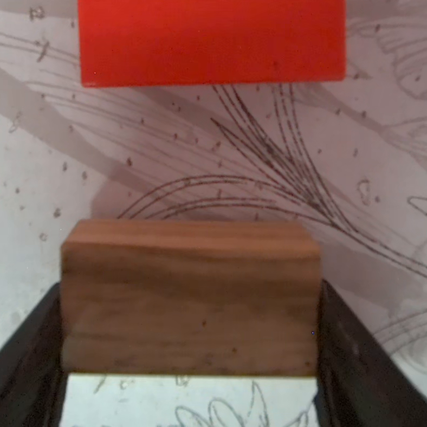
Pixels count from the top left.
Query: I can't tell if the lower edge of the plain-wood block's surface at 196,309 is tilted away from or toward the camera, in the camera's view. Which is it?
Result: Away
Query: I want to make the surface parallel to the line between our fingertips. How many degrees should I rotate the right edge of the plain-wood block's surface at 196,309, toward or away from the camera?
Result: 0°
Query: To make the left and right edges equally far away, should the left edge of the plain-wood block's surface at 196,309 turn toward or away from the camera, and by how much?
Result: Turn it 1° away from the camera
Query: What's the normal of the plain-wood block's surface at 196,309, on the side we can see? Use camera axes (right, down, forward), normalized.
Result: x=0.06, y=0.33, z=-0.94
